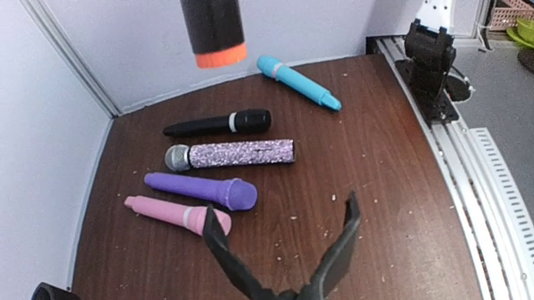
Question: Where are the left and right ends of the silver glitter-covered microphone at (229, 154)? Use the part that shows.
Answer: (165, 159) and (294, 152)

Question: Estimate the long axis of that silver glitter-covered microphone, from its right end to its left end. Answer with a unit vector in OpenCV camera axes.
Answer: x=-0.97, y=0.03, z=0.24

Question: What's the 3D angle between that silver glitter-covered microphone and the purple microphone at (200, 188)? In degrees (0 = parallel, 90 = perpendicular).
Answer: 17°

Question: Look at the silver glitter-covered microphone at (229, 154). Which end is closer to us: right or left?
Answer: right

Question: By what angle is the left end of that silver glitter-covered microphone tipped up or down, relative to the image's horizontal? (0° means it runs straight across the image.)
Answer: 3° down

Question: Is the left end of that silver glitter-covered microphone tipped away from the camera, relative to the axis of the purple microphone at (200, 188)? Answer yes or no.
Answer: no

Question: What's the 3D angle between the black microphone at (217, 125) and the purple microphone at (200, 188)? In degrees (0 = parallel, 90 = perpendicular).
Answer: 11°

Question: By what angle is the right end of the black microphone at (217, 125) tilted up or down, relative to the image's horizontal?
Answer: 7° up

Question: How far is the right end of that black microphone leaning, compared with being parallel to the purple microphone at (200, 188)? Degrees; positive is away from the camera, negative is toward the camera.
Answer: 7

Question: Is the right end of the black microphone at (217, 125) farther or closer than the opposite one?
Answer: closer

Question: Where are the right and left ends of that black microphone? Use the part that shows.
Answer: (271, 120) and (163, 132)

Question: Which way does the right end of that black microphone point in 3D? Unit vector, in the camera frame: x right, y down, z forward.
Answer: x=0.93, y=-0.04, z=-0.38

